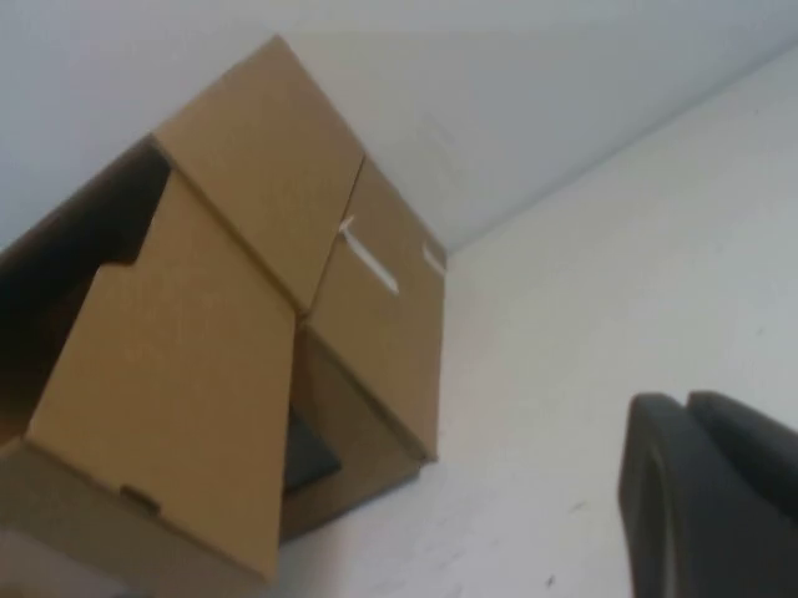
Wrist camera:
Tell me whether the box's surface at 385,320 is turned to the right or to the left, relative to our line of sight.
right
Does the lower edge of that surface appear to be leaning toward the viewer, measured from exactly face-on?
yes
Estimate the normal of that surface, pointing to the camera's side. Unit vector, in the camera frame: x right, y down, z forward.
[0.80, -0.50, -0.32]
